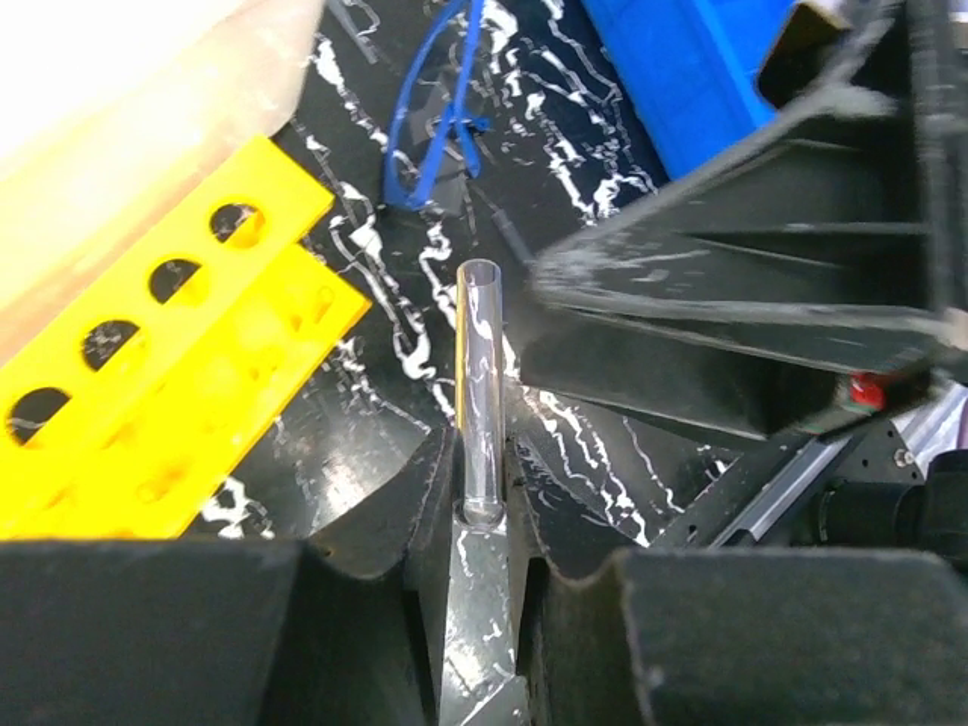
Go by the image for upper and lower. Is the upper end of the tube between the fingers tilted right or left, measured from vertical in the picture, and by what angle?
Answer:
Left by 1 degree.
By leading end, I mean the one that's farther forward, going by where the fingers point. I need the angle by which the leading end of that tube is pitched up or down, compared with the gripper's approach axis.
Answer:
Up by 8 degrees.
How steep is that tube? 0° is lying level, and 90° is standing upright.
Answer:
22 degrees.
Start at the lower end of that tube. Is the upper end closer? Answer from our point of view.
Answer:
No.
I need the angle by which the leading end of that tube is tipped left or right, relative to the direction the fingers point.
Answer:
Left by 2 degrees.
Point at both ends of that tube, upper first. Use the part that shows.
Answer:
477,259 and 483,525
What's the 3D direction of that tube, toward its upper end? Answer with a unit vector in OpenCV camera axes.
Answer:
x=-0.02, y=-0.84, z=0.54
